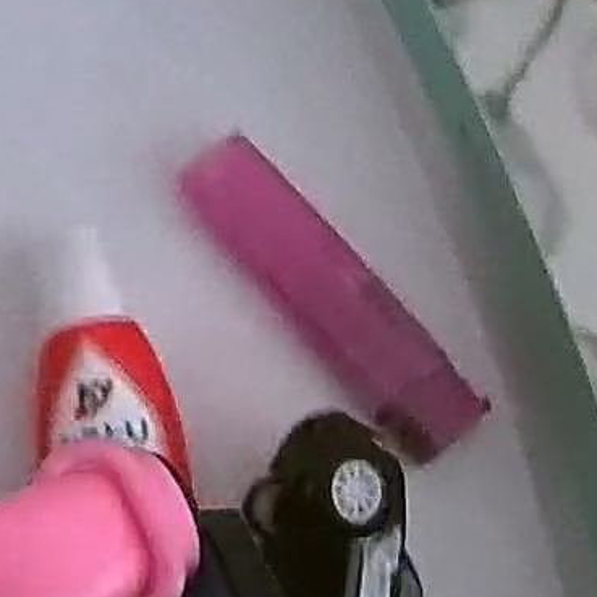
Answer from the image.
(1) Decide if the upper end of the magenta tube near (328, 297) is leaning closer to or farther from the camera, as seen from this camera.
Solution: farther from the camera
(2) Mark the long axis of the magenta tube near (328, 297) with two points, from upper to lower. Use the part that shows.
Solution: (194, 155) and (456, 444)
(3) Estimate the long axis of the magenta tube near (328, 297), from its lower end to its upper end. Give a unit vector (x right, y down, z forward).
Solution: (-0.67, -0.72, 0.17)
